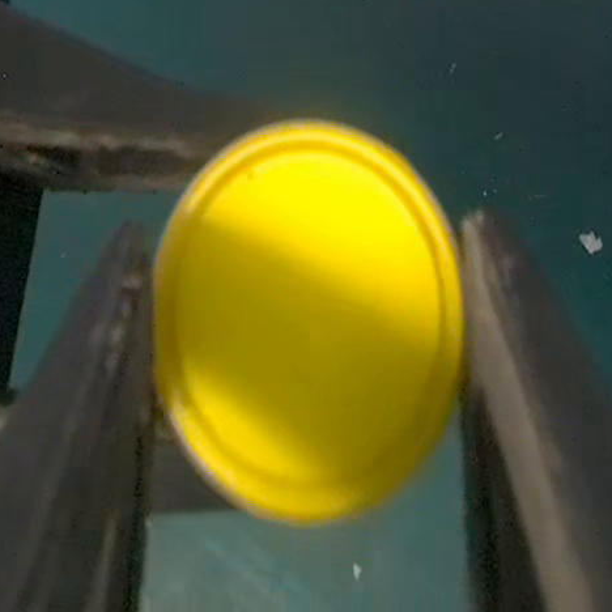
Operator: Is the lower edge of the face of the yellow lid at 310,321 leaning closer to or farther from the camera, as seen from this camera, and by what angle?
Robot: 12 degrees farther
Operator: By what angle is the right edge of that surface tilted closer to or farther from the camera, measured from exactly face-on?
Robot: 2 degrees closer
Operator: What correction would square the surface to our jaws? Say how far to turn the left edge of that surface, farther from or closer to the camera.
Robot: Turn it 3 degrees closer to the camera
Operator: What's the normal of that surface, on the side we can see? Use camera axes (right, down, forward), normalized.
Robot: x=-0.03, y=0.19, z=-0.98
